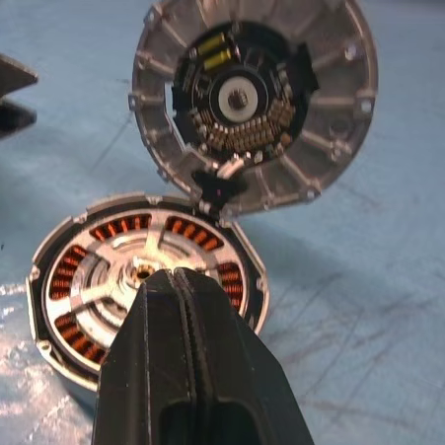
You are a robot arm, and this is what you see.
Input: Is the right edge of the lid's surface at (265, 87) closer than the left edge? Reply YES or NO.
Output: YES
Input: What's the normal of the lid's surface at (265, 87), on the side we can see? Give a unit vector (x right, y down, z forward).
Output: [-0.43, 0.38, -0.82]
